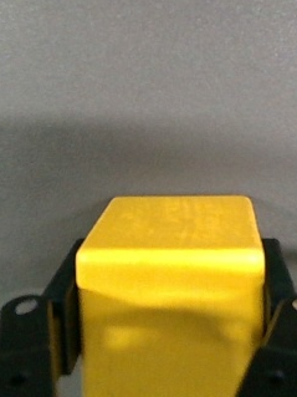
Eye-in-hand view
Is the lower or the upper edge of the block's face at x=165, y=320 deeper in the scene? Lower.
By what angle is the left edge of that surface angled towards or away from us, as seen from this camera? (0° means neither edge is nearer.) Away by 3 deg.
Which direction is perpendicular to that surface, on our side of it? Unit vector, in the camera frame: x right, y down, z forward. (-0.08, 0.29, -0.95)
